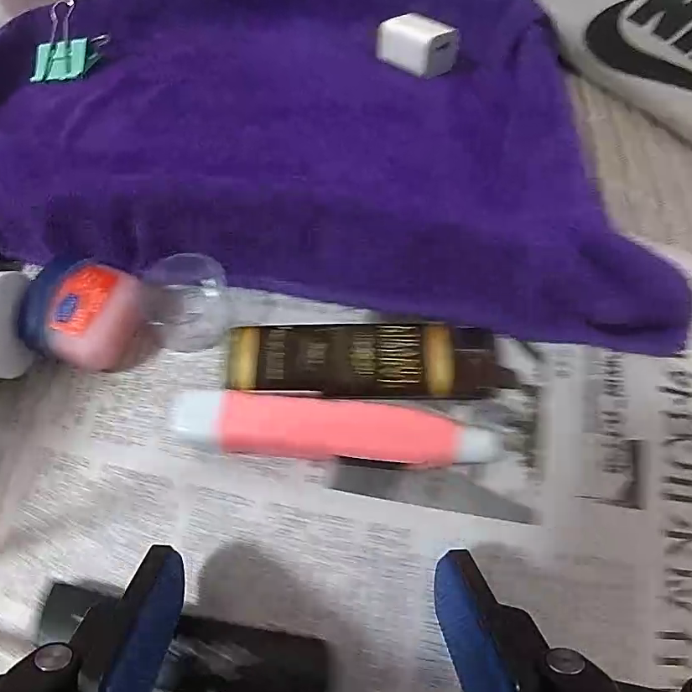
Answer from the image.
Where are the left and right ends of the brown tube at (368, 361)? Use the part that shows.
(225, 361) and (511, 365)
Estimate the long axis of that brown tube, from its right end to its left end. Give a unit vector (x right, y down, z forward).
(-1.00, -0.01, -0.02)
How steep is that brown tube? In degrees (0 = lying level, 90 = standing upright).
0 degrees.
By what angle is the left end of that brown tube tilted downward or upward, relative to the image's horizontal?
1 degree upward.
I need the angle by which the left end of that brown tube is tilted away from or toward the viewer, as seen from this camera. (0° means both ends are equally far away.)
4 degrees toward the viewer.
